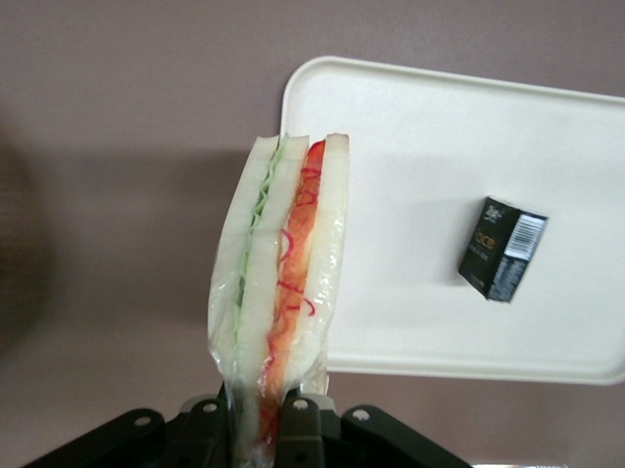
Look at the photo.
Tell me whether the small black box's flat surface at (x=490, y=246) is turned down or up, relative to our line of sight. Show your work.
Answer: Normal (right, down, forward): (-0.97, -0.19, -0.14)
Result: up
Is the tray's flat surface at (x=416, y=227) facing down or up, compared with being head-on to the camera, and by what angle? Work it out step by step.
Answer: Normal (right, down, forward): (0.06, 0.30, -0.95)
Result: down by 17°
